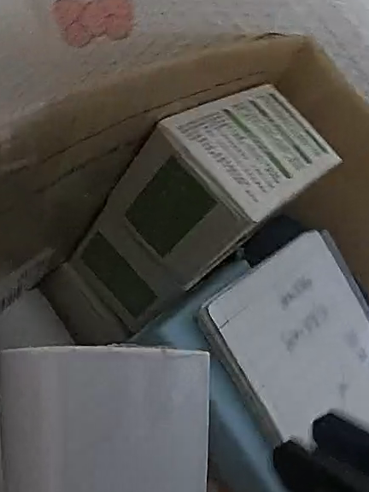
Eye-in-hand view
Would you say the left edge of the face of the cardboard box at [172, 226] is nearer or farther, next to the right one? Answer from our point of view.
Farther.
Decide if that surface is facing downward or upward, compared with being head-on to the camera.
Downward.
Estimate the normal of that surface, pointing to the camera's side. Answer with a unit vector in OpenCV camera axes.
[-0.49, 0.43, -0.76]
